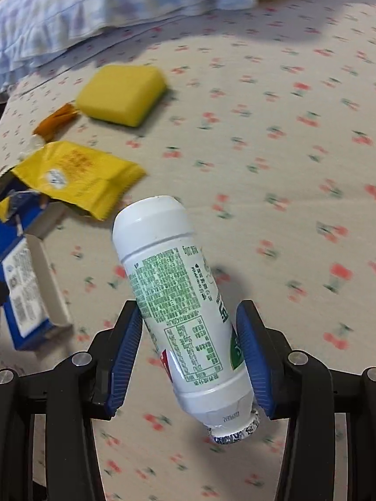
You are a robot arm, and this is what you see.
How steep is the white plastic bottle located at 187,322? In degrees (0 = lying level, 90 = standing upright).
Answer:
10 deg
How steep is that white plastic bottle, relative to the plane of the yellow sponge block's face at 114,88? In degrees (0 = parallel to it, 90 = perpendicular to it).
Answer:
8 deg
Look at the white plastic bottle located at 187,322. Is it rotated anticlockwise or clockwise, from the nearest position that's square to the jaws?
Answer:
anticlockwise
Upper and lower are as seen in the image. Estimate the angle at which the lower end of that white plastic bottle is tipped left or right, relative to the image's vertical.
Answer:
right by 22 deg
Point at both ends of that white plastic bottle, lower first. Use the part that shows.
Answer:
237,441 and 141,200
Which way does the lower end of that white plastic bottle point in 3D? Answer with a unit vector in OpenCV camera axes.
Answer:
[0.36, 0.92, -0.17]
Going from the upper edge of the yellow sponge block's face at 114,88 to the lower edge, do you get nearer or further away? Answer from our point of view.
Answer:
nearer
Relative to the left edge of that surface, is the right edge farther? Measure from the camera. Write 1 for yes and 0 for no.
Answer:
0
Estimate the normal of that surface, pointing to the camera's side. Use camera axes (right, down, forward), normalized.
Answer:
[-0.33, -0.19, -0.92]
